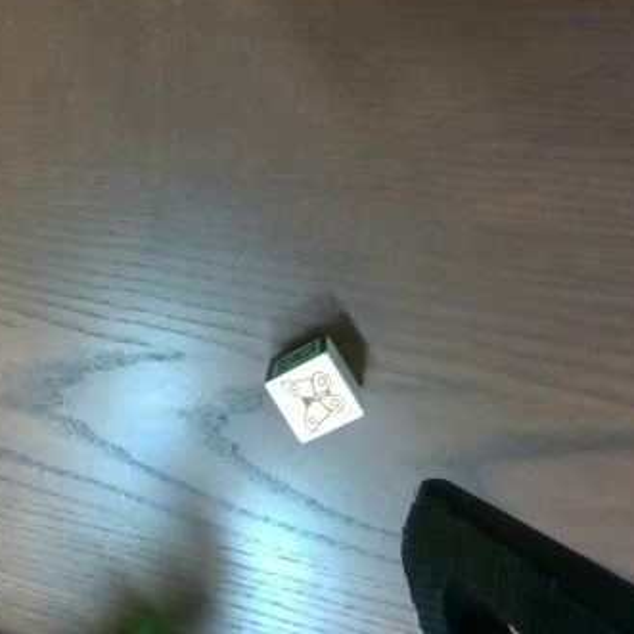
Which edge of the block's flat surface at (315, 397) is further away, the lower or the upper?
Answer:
lower
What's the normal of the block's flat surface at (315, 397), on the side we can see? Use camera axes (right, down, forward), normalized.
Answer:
x=-0.02, y=0.25, z=-0.97
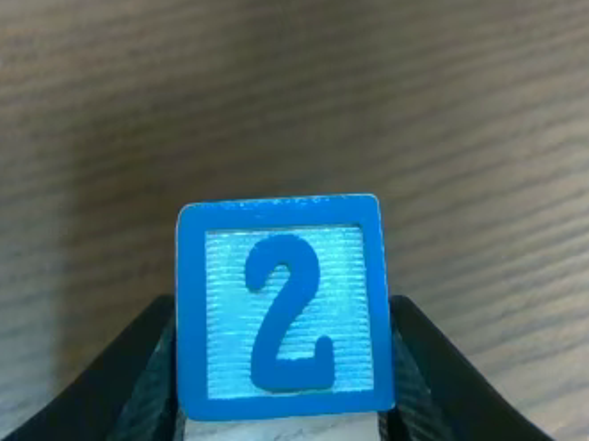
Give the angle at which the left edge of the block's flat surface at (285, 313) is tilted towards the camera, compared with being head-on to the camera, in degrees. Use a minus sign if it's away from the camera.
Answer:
5
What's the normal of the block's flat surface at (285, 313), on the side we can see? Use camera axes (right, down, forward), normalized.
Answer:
x=0.10, y=-0.07, z=-0.99
